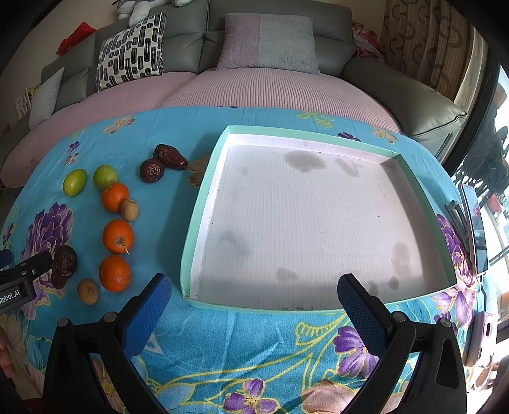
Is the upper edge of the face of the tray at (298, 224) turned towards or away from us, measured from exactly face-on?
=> away
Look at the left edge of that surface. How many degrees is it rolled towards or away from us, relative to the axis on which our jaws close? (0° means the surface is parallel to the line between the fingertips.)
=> 2 deg towards
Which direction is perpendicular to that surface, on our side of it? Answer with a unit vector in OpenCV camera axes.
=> (0.04, -0.62, -0.79)
